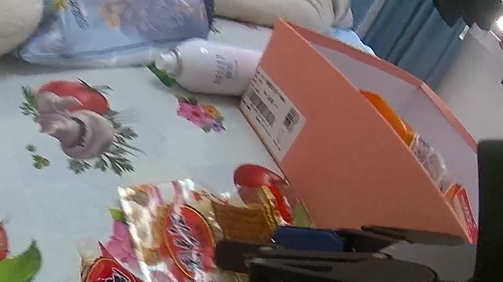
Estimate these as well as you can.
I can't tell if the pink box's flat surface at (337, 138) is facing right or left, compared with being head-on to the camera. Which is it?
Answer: left
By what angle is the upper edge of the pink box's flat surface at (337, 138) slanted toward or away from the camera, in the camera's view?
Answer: 3 degrees away from the camera
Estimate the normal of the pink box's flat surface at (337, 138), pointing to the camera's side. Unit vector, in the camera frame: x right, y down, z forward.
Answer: (-0.78, -0.01, -0.63)
